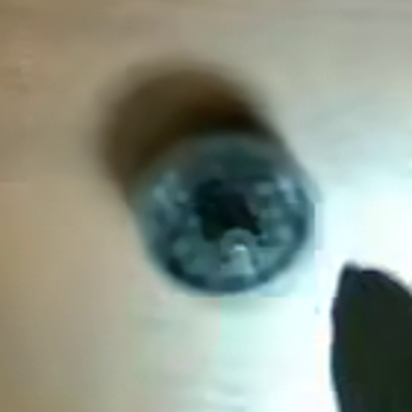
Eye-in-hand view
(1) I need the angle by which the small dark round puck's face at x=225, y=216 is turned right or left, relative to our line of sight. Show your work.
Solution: Normal (right, down, forward): [0.17, 0.43, -0.89]
Result: 12 deg right
